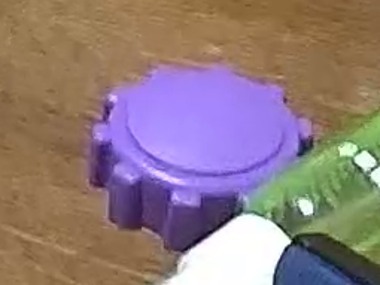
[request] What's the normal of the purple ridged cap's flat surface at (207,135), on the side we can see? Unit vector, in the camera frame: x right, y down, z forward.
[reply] [0.10, -0.75, -0.65]
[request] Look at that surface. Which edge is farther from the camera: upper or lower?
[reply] upper
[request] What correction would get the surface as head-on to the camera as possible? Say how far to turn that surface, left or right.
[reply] turn it left by 9 degrees
